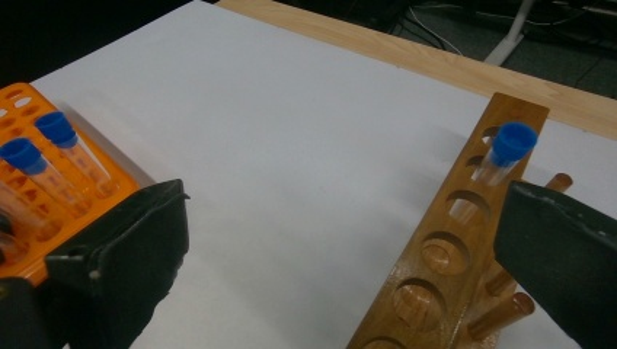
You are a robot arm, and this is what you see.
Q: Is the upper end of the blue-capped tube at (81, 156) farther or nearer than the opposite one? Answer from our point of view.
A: nearer
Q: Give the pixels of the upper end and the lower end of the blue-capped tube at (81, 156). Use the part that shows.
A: (44, 116) and (113, 192)
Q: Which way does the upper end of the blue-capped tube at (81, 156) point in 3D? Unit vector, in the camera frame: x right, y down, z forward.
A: [0.09, -0.52, -0.85]
